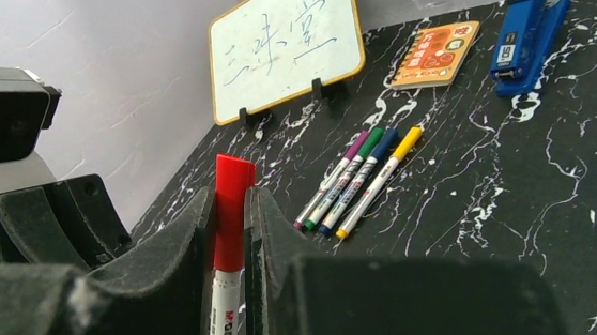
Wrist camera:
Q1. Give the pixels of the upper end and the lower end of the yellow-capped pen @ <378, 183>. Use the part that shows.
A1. <418, 127> and <339, 237>

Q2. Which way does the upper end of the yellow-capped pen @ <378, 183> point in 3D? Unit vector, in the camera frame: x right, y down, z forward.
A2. [0.60, -0.77, 0.24]

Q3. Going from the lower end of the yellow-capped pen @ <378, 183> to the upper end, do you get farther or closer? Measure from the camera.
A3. farther

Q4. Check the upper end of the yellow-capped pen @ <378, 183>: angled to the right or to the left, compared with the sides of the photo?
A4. right

